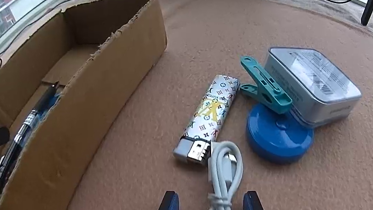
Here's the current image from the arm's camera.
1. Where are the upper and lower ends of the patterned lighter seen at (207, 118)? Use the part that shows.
(229, 74) and (186, 163)
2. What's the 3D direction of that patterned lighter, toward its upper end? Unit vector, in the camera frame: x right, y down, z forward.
[0.42, -0.73, 0.54]
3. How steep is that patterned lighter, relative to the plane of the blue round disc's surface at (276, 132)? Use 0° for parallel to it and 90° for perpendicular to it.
0°
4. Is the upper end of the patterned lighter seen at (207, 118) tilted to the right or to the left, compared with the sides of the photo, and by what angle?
right by 26°
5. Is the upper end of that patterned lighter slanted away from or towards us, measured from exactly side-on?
away
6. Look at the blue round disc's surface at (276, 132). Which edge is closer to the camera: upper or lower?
lower
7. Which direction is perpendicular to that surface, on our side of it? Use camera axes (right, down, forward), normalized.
[-0.12, -0.63, -0.77]
